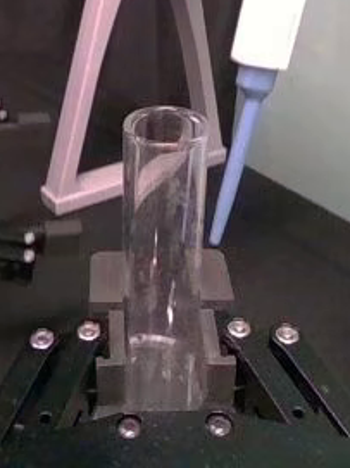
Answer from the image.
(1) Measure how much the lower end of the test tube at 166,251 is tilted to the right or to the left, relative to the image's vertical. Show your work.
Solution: Ends: lower 162,412; upper 169,106
Result: Left by 1°.
